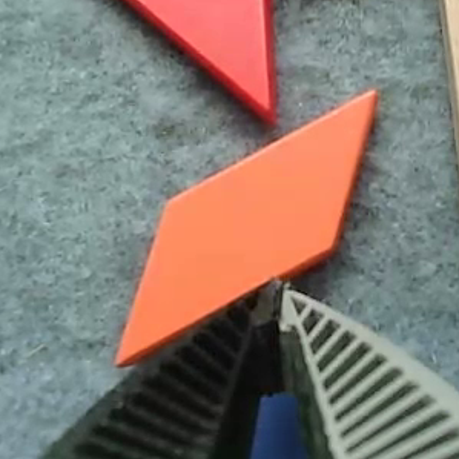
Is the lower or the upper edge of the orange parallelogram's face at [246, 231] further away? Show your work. Normal (right, down, forward): [-0.23, -0.18, -0.96]
Result: upper
